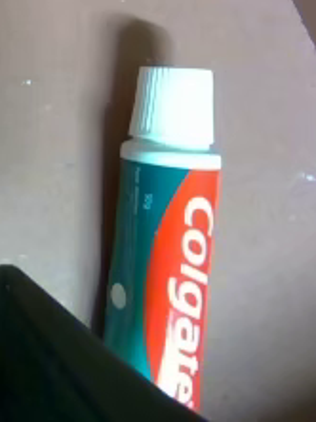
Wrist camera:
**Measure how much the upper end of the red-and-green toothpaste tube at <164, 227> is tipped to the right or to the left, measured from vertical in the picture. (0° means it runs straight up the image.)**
To the right by 5°.

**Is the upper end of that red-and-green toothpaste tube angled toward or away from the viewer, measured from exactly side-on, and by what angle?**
Toward the viewer by 7°.

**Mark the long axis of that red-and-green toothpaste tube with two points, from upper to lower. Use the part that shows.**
<176, 68> and <150, 398>

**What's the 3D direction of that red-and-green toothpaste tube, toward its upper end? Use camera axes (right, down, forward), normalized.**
[0.11, -0.99, -0.10]

